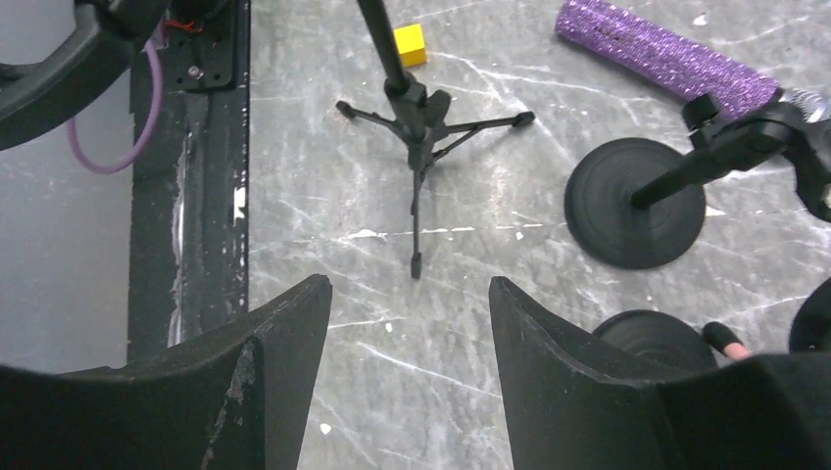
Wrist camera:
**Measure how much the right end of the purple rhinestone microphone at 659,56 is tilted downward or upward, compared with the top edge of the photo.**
22 degrees down.

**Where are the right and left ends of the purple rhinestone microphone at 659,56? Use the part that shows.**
774,102 and 558,15

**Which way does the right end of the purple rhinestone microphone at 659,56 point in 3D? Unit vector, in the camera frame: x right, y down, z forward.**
(0.83, 0.49, -0.26)

